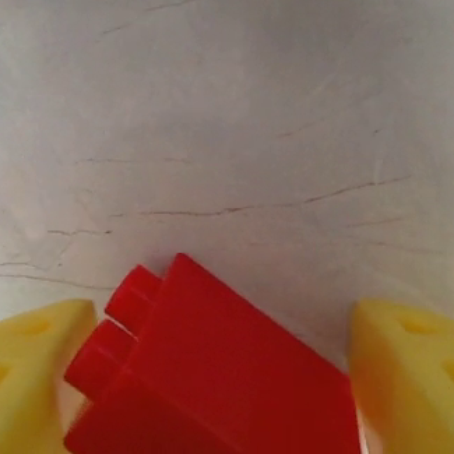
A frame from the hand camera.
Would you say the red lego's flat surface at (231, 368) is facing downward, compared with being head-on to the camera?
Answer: No.
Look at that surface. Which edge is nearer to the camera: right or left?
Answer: Left.
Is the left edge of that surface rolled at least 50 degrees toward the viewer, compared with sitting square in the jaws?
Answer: No.
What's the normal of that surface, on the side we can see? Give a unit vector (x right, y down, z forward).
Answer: x=0.57, y=-0.70, z=-0.42
